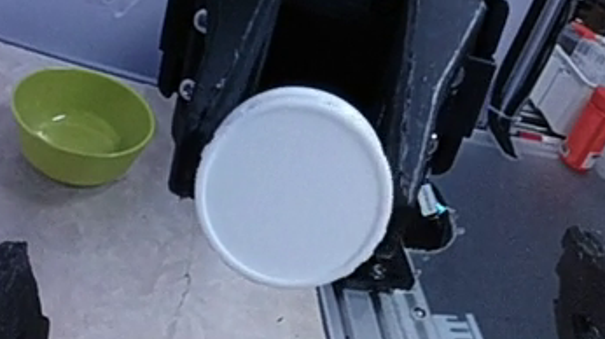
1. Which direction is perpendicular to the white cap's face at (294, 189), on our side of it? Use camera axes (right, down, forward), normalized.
x=-0.03, y=0.15, z=-0.99
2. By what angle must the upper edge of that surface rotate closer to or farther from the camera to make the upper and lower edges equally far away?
turn it farther from the camera by 10°
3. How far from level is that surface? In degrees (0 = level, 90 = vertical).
65°
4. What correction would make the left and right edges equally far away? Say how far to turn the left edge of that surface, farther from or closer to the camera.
turn it closer to the camera by 2°
